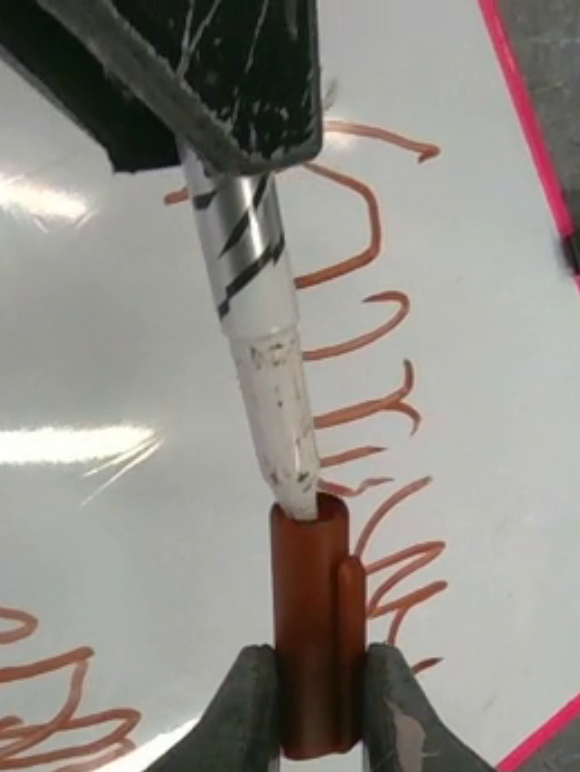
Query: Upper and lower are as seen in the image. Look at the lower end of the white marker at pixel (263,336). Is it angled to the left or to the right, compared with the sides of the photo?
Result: right
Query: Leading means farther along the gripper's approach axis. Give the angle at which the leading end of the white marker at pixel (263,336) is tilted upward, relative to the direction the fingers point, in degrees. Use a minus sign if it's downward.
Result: 73
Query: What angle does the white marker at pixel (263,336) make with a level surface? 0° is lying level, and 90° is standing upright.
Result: 10°
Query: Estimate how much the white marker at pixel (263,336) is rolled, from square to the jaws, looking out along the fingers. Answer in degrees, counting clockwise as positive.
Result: -8
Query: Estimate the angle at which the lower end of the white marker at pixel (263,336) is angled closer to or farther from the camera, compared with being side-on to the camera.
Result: farther by 22°
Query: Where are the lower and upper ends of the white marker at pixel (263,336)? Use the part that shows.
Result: (299,522) and (225,136)
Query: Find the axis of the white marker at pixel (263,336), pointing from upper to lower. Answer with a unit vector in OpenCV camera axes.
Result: x=0.16, y=0.90, z=0.41
